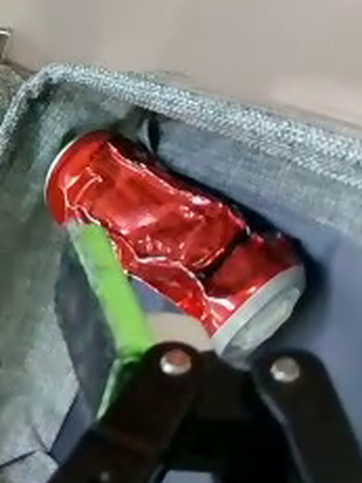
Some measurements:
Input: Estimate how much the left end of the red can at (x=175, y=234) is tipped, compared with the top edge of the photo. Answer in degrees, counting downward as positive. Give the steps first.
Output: Ends: left (x=63, y=148); right (x=285, y=320)
Result: -38
